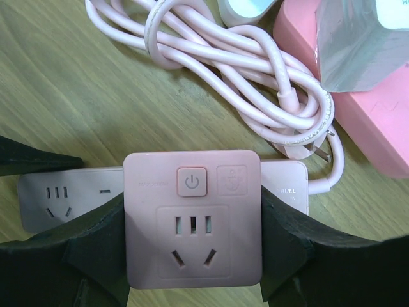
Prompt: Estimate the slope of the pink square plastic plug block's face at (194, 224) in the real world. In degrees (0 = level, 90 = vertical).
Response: 6 degrees

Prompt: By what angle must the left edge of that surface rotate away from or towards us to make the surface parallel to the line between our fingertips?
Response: Turn it away from us by 2 degrees

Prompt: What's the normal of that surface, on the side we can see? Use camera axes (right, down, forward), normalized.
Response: (0.02, 0.02, -1.00)

